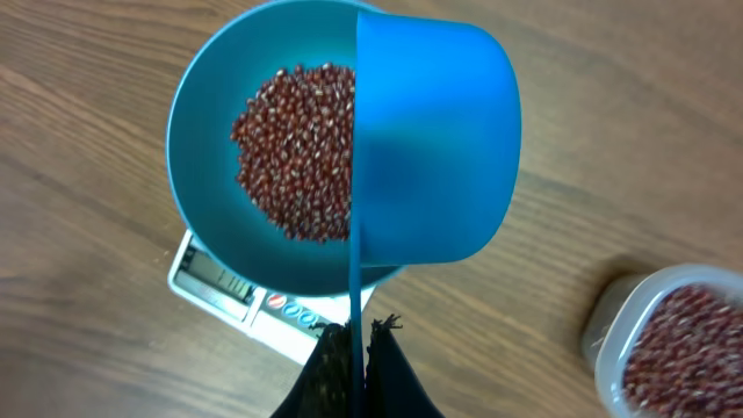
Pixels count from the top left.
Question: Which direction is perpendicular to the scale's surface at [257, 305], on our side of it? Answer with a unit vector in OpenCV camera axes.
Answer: x=-0.11, y=0.13, z=-0.99

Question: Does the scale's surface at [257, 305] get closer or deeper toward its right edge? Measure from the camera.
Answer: Closer.

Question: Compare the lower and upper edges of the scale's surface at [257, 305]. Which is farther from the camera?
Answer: Lower.

